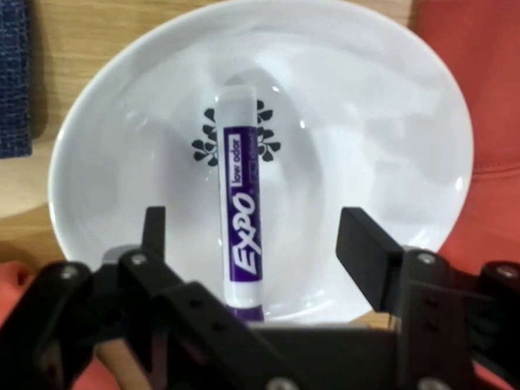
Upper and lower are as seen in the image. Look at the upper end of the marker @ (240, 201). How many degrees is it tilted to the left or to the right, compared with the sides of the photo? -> 4 degrees left.
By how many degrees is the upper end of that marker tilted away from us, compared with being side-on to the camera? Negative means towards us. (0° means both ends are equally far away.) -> -4
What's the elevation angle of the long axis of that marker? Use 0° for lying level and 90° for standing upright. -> 28 degrees.
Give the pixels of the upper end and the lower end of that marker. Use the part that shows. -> (232, 86) and (247, 321)
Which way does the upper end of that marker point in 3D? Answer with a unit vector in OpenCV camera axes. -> (-0.06, -1.00, -0.05)
